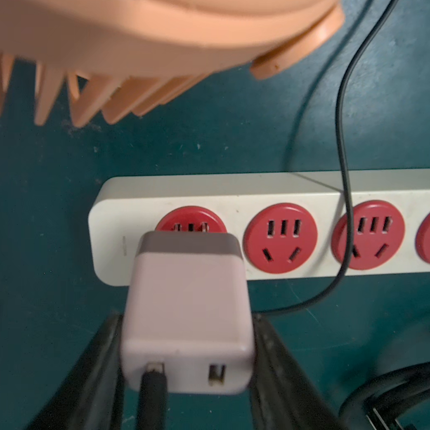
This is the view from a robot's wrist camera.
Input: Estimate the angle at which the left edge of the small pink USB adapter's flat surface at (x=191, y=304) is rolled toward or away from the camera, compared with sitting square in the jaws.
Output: Toward by 1 degree.
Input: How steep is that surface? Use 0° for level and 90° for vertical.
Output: 69 degrees.
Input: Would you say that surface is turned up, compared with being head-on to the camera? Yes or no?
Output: Yes.
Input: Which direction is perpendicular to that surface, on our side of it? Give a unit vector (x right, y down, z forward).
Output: [0.08, -0.68, -0.73]
